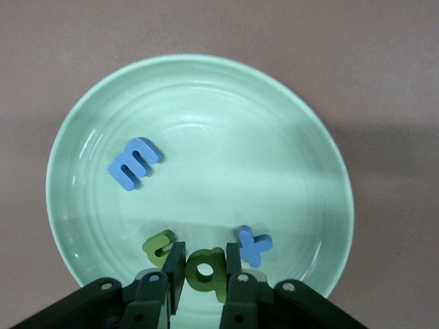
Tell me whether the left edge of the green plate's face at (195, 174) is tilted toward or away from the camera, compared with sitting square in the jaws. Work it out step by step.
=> Normal (right, down, forward): (-0.16, 0.21, -0.96)
Line between the fingertips: (1.00, -0.02, -0.01)
Result: away
